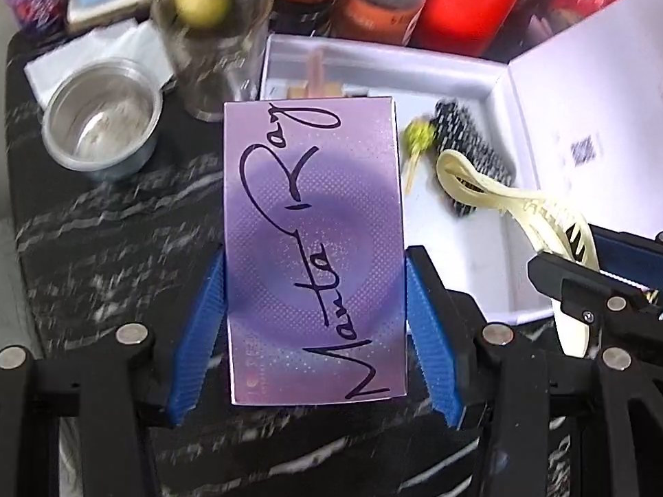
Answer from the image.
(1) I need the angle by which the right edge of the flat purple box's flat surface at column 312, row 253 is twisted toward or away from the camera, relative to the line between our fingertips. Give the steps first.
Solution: Normal (right, down, forward): x=0.09, y=0.04, z=-0.99
Line between the fingertips: x=1.00, y=0.00, z=0.06
Result: away from the camera by 2 degrees
